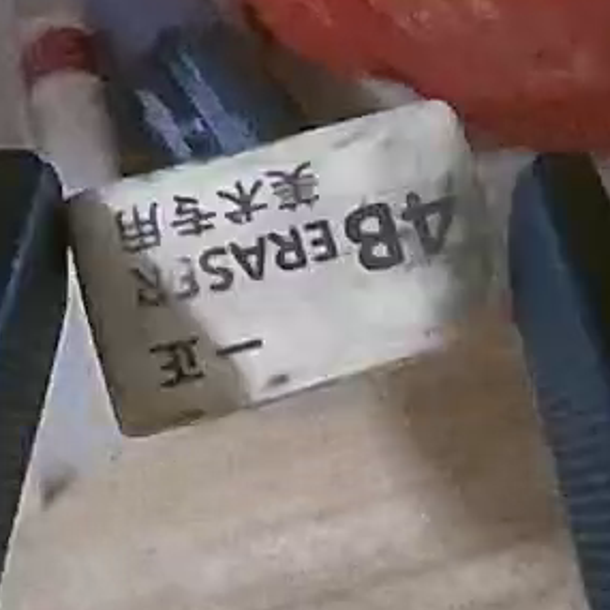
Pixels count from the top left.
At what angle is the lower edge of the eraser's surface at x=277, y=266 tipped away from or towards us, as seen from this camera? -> Away from us by 2 degrees.
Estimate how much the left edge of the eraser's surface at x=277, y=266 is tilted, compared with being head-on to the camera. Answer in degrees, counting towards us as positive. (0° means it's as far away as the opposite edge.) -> 7
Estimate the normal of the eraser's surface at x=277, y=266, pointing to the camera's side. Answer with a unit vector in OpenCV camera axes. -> (0.14, 0.06, -0.99)
